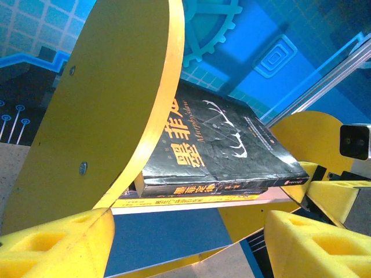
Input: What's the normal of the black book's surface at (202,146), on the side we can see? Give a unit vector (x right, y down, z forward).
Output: x=0.49, y=-0.65, z=-0.58
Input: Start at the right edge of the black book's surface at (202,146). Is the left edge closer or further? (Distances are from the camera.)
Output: closer
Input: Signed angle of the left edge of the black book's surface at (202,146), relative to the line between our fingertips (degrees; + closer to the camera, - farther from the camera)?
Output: 30
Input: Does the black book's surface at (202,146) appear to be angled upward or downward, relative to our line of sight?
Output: up
